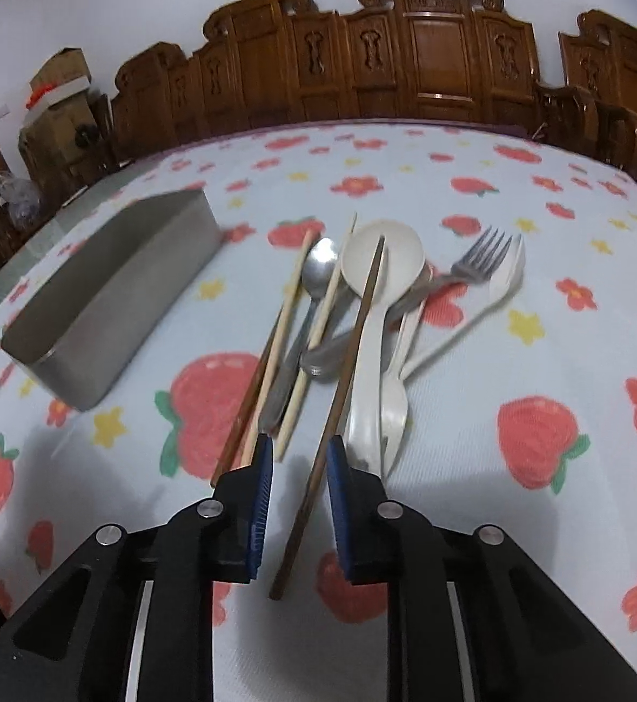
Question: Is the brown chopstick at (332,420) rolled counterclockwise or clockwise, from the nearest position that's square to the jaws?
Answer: Clockwise

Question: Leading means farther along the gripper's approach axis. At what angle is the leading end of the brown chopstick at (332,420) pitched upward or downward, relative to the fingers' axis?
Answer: 49° upward

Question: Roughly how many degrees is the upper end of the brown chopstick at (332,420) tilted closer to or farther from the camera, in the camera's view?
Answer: 25° farther from the camera

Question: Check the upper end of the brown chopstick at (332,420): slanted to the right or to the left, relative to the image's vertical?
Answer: To the right

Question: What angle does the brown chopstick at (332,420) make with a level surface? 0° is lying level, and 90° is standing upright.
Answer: 7°

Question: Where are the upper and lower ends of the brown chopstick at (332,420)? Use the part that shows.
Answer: (381,236) and (273,599)

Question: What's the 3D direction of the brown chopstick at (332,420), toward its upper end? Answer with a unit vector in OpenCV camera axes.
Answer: [0.28, -0.84, 0.47]

